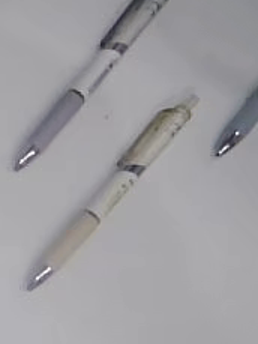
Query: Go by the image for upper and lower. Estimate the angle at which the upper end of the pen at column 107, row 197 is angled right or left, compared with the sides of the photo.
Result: right by 39°
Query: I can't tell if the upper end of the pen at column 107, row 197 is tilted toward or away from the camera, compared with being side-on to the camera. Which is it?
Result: away
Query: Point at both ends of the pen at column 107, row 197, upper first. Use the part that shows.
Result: column 192, row 93 and column 30, row 291
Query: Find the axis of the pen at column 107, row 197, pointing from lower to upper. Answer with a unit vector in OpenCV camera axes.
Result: x=0.55, y=-0.71, z=0.45
